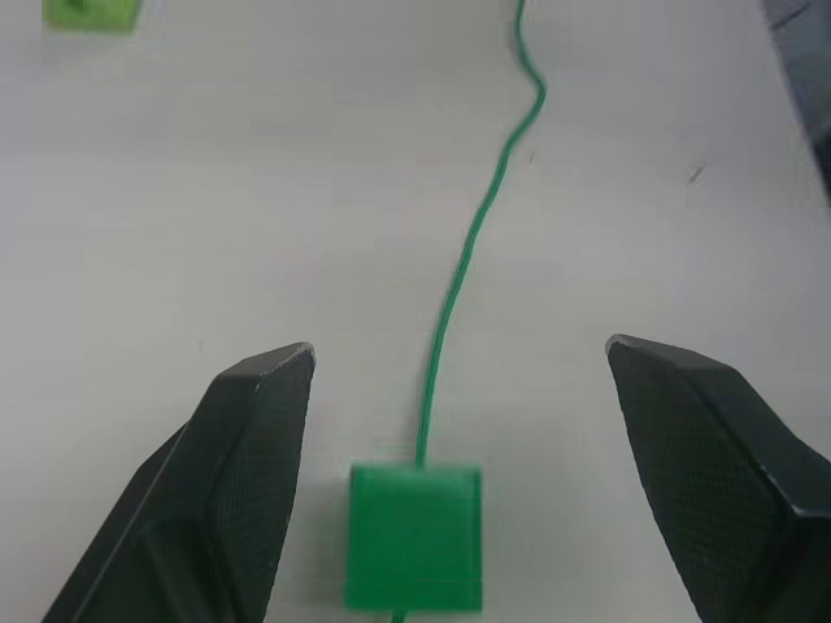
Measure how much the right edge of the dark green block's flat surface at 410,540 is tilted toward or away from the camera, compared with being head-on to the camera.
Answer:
3° away
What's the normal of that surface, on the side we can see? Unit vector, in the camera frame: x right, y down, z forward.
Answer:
[0.06, -0.30, -0.95]
